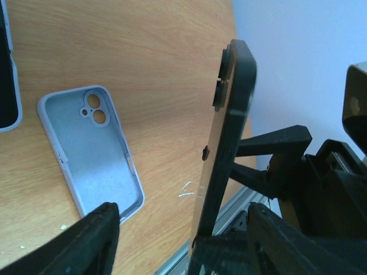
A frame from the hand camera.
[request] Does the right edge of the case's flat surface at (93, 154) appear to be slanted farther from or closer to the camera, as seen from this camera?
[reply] Farther
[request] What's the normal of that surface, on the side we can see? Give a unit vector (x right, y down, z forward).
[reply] [0.80, -0.11, -0.59]
